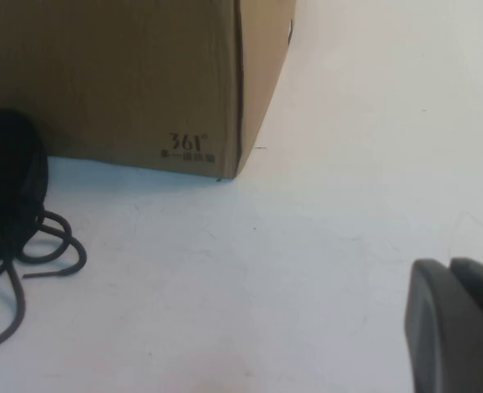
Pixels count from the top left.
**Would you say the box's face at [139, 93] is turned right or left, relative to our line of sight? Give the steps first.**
Normal (right, down, forward): x=-0.23, y=0.76, z=-0.61
Result: Left

